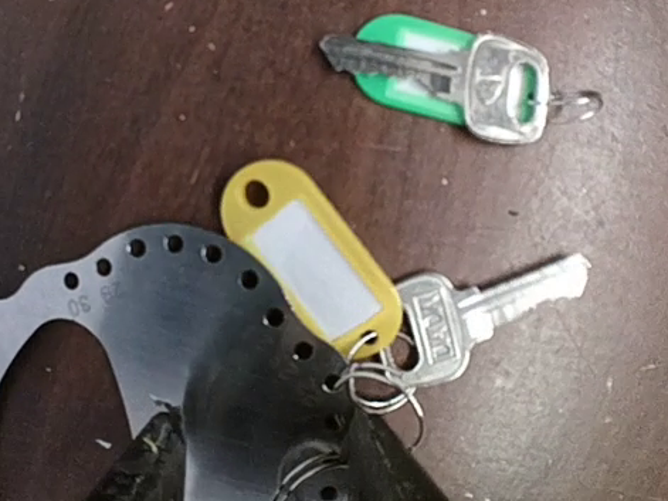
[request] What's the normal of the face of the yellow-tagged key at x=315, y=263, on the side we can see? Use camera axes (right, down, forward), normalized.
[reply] x=-0.01, y=0.09, z=-1.00
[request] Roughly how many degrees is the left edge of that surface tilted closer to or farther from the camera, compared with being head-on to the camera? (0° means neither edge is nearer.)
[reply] 3° farther from the camera.
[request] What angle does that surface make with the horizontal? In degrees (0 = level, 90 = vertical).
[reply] 2°.
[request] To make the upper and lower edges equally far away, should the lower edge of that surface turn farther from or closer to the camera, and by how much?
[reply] Turn it 6° closer to the camera.
